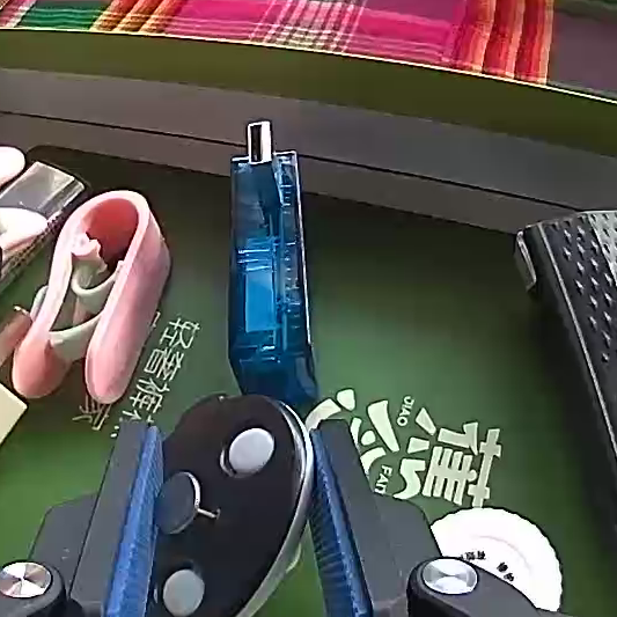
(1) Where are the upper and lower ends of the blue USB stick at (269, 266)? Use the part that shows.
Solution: (264, 121) and (272, 412)
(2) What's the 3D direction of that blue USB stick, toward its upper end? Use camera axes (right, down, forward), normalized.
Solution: (-0.05, -0.93, 0.35)
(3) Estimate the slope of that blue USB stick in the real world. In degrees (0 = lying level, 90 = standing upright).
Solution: 14 degrees.
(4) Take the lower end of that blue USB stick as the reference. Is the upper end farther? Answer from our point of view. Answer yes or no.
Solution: Yes.
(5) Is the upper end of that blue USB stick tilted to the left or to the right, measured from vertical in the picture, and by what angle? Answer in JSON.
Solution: {"direction": "left", "degrees": 2}
